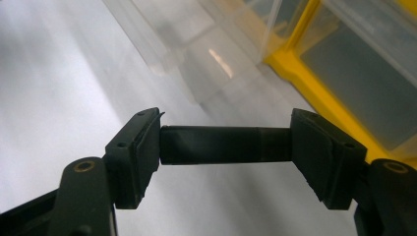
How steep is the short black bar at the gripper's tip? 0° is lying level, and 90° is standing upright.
4 degrees
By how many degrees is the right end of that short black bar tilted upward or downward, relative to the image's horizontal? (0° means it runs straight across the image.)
down by 1 degree
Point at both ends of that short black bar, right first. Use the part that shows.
(290, 147) and (160, 144)
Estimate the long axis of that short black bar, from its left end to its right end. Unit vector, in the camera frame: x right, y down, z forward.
[1.00, 0.02, 0.03]
